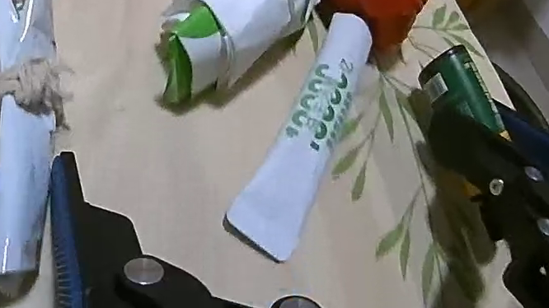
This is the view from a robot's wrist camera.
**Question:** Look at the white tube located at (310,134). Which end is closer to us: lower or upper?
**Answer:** lower

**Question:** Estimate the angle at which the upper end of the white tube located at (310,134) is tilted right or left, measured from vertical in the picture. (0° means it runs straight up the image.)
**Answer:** 23° right

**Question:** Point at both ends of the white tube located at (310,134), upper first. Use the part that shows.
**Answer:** (355,16) and (254,248)

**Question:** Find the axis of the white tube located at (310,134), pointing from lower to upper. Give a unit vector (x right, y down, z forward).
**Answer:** [0.39, -0.78, 0.49]

